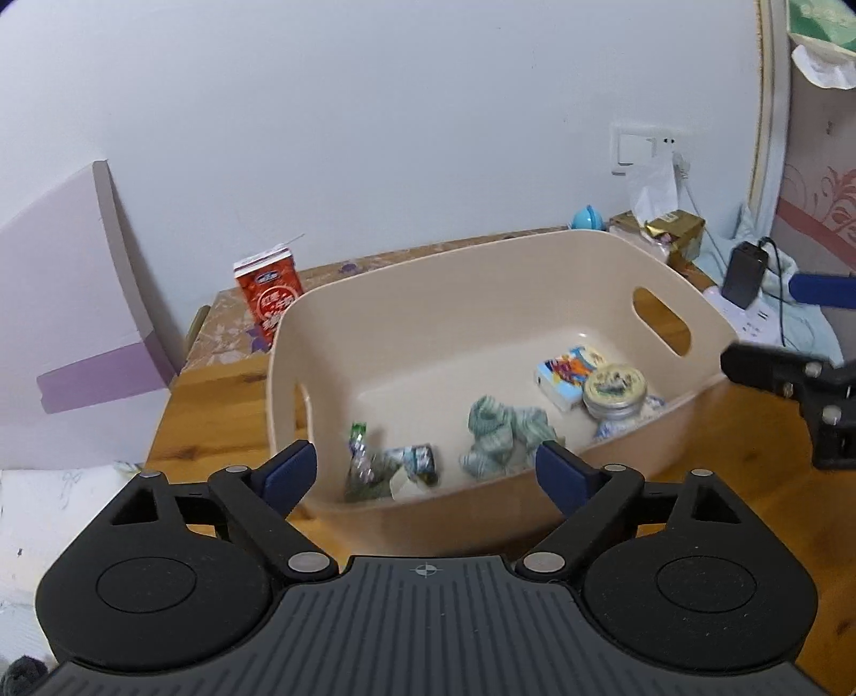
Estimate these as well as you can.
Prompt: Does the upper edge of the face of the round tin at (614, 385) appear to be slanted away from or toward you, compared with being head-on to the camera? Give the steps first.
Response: Normal (right, down, forward): [-0.29, -0.76, -0.59]
Result: Away.

